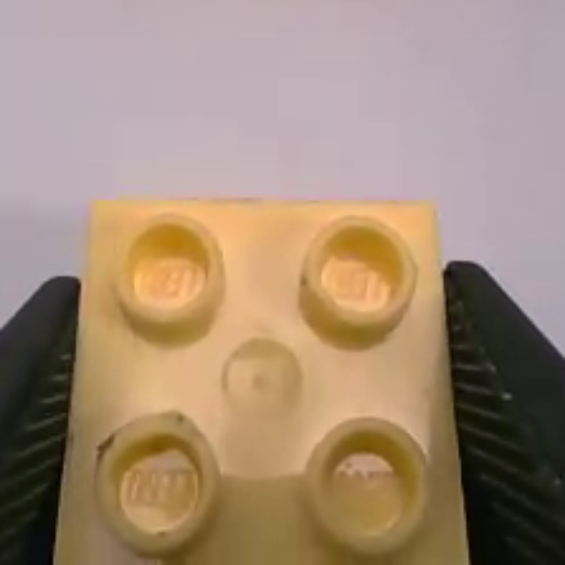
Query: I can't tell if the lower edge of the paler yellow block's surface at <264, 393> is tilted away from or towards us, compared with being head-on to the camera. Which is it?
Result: towards
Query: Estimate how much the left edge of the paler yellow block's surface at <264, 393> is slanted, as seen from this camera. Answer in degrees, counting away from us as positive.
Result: -1
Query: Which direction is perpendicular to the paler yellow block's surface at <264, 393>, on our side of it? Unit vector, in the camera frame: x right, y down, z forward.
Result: (0.03, -0.28, -0.96)
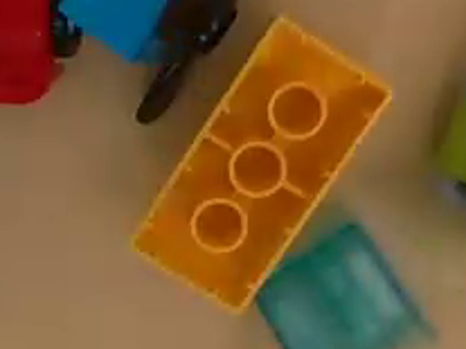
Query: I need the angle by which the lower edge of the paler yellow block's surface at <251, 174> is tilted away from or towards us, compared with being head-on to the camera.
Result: 14° away
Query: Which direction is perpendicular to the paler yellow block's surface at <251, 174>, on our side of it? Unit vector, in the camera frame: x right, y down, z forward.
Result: (-0.01, 0.25, -0.97)
